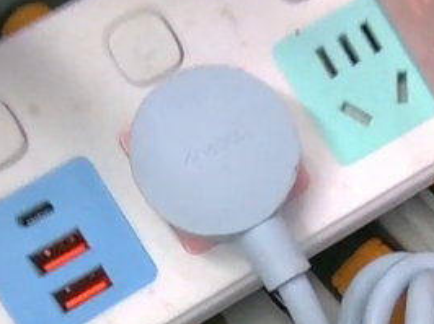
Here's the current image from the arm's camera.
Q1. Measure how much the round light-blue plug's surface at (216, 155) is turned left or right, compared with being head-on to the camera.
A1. Left by 2°

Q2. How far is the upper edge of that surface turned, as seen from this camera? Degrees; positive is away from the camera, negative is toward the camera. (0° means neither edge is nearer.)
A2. 13

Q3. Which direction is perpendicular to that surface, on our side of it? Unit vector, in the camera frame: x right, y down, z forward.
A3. [-0.03, -0.21, -0.98]

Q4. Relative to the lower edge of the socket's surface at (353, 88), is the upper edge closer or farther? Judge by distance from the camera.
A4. Farther

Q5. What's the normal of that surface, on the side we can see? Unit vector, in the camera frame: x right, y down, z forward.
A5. [-0.04, -0.24, -0.97]

